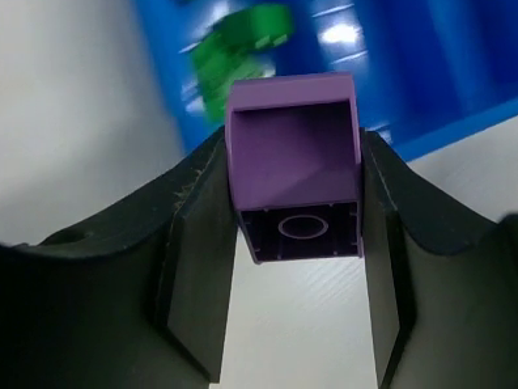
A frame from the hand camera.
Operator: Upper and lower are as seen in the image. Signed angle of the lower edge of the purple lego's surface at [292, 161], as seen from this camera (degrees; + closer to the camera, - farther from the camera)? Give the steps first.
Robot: Normal (right, down, forward): x=-0.11, y=-0.06, z=-0.99
Result: 7
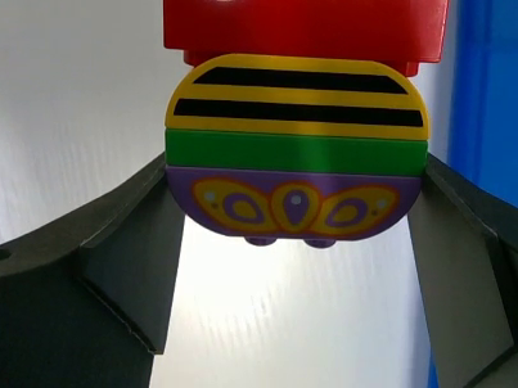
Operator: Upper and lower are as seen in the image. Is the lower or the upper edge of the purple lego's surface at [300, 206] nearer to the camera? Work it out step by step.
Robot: Normal (right, down, forward): x=-0.06, y=0.52, z=-0.85
Result: upper
